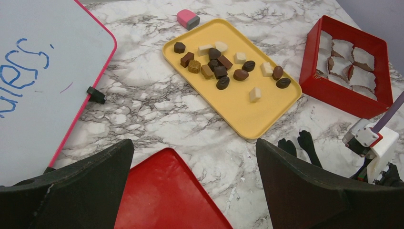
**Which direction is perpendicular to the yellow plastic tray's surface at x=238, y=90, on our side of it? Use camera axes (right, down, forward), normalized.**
x=0.17, y=-0.45, z=-0.88

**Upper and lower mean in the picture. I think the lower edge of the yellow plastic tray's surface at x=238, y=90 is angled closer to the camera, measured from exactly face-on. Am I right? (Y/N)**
Y

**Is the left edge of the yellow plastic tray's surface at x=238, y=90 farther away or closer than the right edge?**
Closer

